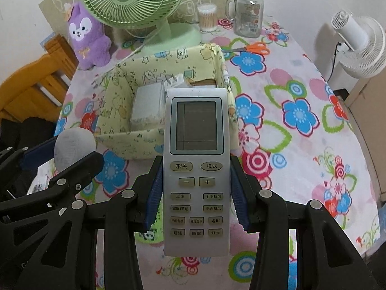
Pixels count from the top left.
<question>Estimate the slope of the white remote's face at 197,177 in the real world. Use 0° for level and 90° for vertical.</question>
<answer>15 deg</answer>
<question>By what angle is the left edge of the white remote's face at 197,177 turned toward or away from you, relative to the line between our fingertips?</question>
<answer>Away by 1 deg</answer>
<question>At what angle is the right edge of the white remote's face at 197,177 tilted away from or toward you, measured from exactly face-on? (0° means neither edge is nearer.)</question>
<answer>Toward by 1 deg</answer>
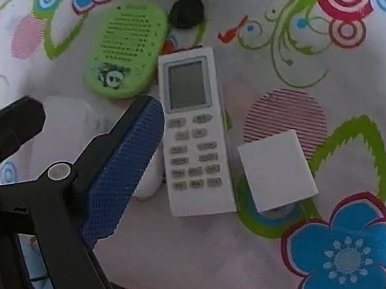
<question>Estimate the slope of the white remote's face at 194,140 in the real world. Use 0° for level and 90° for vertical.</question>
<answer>0 deg</answer>
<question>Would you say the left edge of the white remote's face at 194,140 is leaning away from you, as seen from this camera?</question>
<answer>Yes</answer>
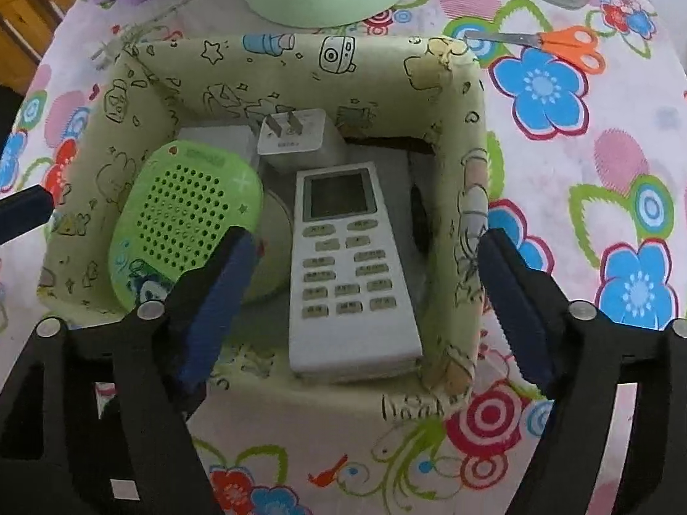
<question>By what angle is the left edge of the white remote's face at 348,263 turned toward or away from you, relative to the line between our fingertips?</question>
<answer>Away by 6 deg</answer>
